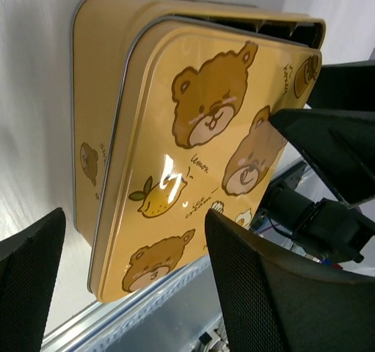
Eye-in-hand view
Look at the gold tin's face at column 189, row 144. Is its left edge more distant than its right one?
no
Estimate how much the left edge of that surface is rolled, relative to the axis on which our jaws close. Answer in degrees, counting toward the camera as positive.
36
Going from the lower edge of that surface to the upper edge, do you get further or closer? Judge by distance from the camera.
closer
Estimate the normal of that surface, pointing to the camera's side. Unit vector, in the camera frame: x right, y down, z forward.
[0.68, 0.53, -0.50]
